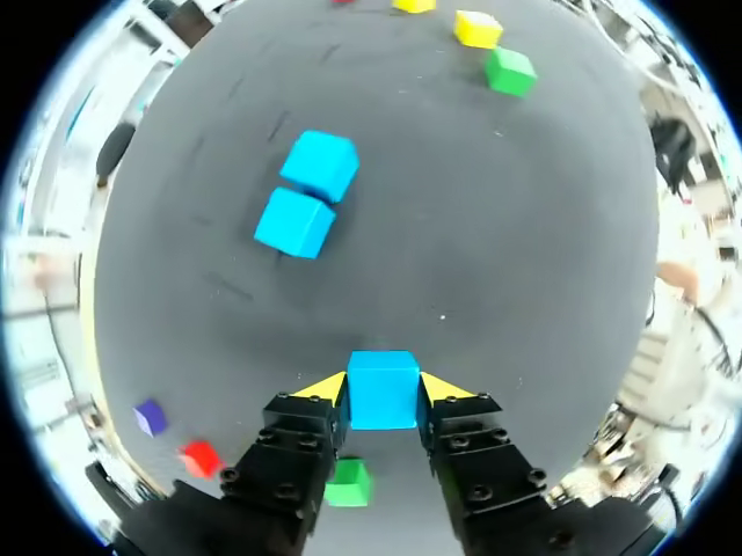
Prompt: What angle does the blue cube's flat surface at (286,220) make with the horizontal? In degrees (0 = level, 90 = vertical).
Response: 0°

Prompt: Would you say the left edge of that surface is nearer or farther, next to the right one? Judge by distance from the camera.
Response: Farther

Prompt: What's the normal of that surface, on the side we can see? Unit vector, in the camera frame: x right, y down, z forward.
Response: x=-0.10, y=0.01, z=-0.99

